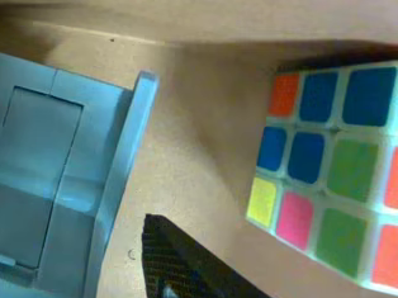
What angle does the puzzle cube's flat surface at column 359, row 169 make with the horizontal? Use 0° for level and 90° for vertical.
88°

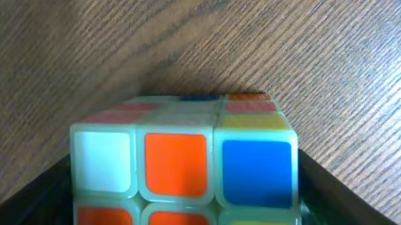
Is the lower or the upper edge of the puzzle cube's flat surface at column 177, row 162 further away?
lower

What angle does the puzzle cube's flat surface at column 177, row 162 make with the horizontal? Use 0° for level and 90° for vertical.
0°

